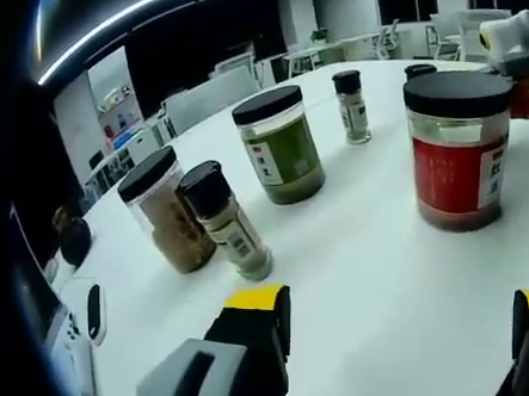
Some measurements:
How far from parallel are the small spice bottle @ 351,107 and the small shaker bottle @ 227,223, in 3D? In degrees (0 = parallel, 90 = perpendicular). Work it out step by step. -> Ends: upper 344,71; lower 360,143
Axis, lower to upper (right, down, forward): x=-0.42, y=-0.75, z=-0.50
Other ends: upper 194,167; lower 266,276
Other axis, lower to upper: x=-0.42, y=-0.77, z=-0.48
Result: 2 deg
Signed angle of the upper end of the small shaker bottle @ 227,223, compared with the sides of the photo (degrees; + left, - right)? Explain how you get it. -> Ends: upper 194,167; lower 266,276
Result: 34
